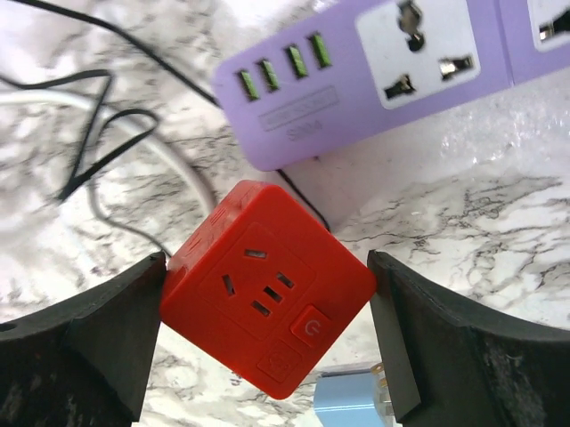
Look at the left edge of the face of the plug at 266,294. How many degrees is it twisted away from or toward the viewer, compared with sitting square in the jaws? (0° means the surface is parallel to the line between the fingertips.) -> toward by 11 deg
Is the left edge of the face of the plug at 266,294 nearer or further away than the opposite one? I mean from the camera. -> nearer
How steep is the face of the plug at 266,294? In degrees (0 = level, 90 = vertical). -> 32 deg
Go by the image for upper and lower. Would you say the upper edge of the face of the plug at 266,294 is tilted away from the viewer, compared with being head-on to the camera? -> no
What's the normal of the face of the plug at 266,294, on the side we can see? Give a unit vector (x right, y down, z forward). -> x=0.18, y=0.13, z=-0.98
